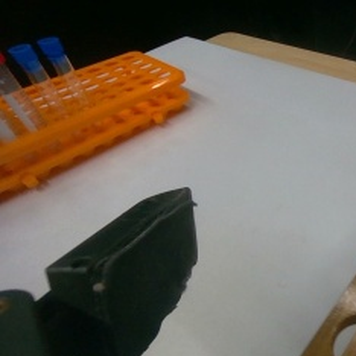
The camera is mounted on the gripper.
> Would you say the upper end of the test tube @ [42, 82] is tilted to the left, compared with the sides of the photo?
yes
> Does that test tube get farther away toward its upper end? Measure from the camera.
no
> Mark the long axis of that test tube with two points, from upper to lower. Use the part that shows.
[18, 45] and [63, 116]
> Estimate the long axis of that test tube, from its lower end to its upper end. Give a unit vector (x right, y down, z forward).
(-0.20, -0.65, -0.74)
